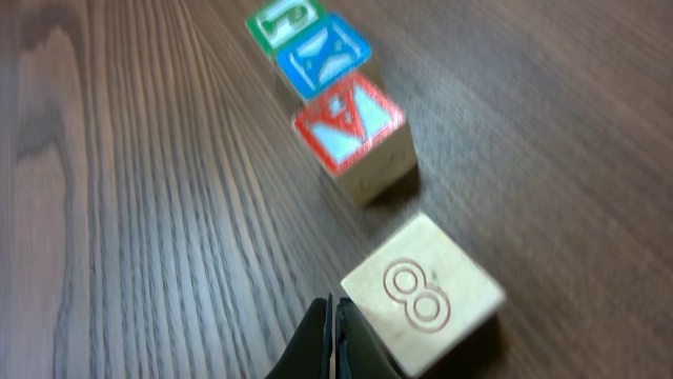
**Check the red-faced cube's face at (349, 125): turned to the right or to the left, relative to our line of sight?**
To the left

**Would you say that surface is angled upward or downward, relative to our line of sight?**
Upward

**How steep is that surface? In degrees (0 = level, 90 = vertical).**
0°

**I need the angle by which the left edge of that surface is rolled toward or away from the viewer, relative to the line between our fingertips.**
18° away from the viewer

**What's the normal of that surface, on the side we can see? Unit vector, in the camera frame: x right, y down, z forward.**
[-0.31, -0.37, -0.88]

